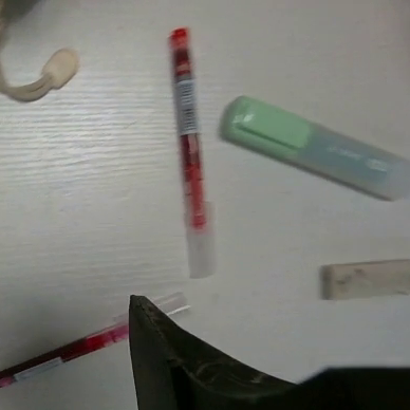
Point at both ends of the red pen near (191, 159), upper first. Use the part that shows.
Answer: (179, 28) and (202, 277)
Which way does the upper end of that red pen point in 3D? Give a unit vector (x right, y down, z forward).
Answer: [-0.10, -0.99, -0.08]
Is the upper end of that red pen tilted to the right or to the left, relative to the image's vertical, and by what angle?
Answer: 5° left
